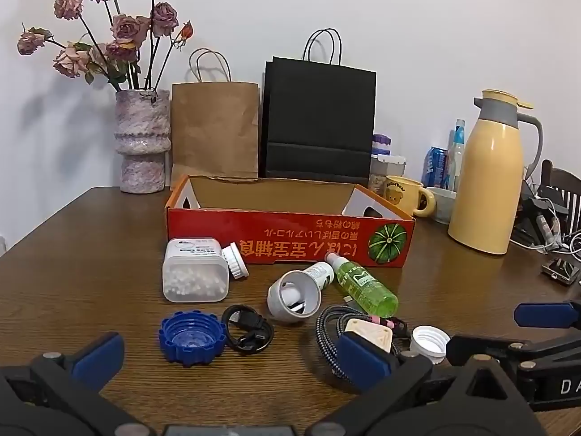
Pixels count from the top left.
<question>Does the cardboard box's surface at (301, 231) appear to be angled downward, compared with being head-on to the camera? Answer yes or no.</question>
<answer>Yes.</answer>
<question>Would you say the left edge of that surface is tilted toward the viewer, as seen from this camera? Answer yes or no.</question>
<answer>Yes.</answer>
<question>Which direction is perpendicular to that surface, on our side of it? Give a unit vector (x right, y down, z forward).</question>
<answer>(0.19, 0.34, -0.92)</answer>
